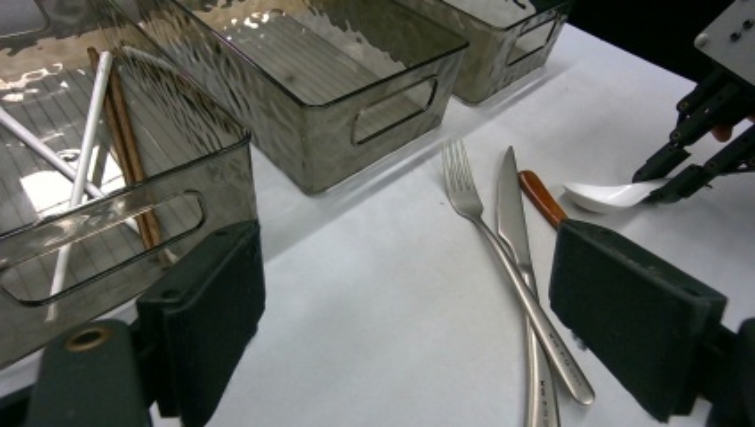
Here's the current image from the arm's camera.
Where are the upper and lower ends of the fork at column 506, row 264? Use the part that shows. column 437, row 149 and column 588, row 403
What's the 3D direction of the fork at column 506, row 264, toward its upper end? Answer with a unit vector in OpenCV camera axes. x=-0.29, y=-0.74, z=0.60
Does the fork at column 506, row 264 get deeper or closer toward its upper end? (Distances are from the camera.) Deeper
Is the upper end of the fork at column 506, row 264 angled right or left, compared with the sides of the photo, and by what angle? 31 deg left
